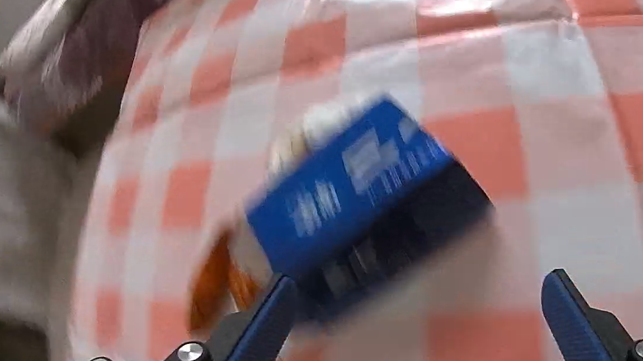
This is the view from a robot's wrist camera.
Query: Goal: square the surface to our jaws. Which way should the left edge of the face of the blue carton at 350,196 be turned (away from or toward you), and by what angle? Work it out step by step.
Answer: Normal (right, down, forward): (-0.51, -0.39, -0.77)
Line between the fingertips: (0.97, 0.01, -0.25)
Result: turn it 17° toward me
